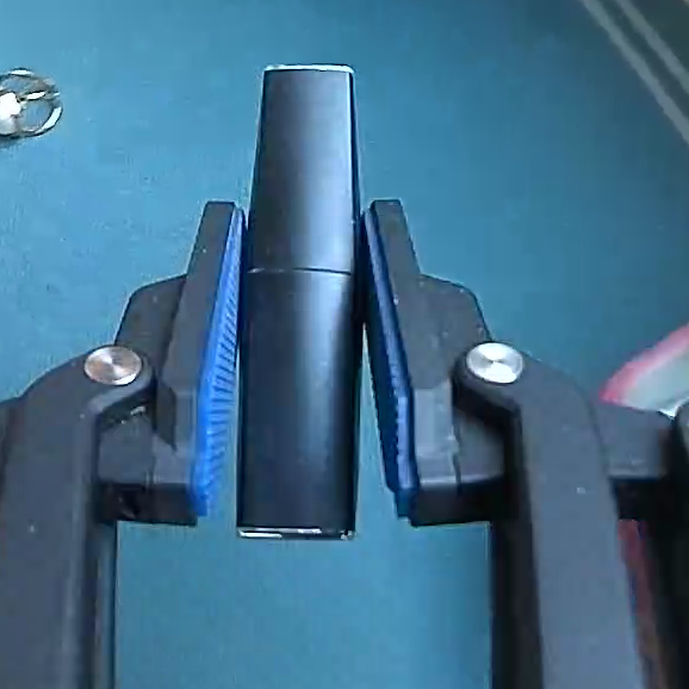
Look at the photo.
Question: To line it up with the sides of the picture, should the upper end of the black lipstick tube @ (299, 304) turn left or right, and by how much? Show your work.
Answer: Ends: upper (305, 66); lower (293, 538)
Result: Turn it 1 degree left

